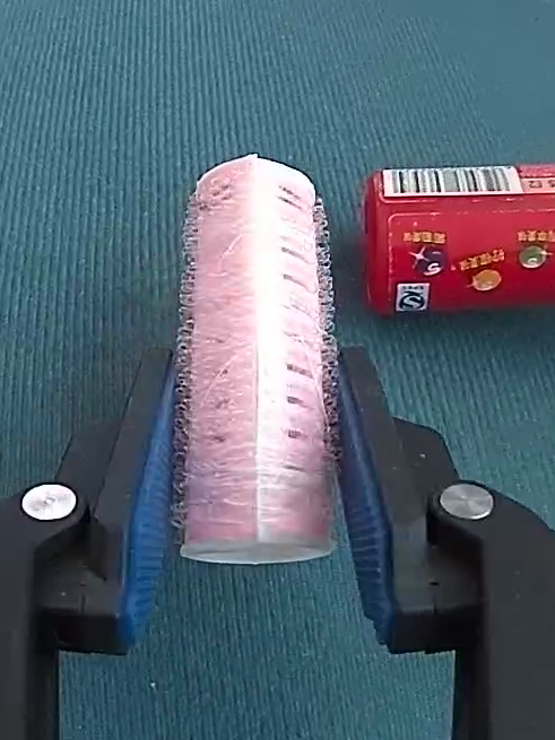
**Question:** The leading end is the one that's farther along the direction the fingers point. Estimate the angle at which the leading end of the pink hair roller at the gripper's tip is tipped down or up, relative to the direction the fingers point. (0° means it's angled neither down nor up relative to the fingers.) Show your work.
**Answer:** Ends: upper (268,157); lower (241,563)
Axis, lower to upper (right, down, forward): x=0.05, y=-0.94, z=0.34
Fingers: x=-0.05, y=-0.50, z=0.87
Result: up by 41°

